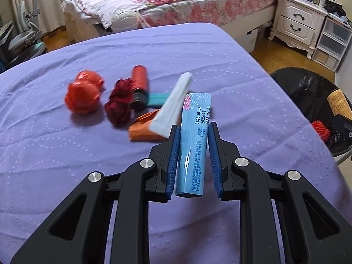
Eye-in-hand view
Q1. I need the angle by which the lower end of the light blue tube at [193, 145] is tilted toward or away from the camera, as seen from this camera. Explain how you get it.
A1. Ends: lower [188, 197]; upper [199, 91]
Axis, upper to lower (right, down, forward): (-0.15, 0.83, -0.53)
Result: 32° toward

